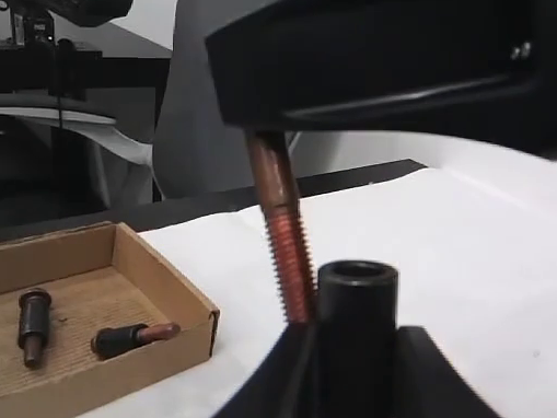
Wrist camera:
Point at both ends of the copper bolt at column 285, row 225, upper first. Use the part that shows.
column 266, row 128 and column 304, row 323

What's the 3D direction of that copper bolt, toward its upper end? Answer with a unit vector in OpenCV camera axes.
[-0.19, -0.97, 0.15]

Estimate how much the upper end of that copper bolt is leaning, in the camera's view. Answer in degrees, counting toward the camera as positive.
-7

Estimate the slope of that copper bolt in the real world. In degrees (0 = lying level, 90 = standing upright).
52°

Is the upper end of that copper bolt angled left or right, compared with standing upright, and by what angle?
21° left

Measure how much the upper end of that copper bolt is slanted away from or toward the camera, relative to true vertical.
34° away

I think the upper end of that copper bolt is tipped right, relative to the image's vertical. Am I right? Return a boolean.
False

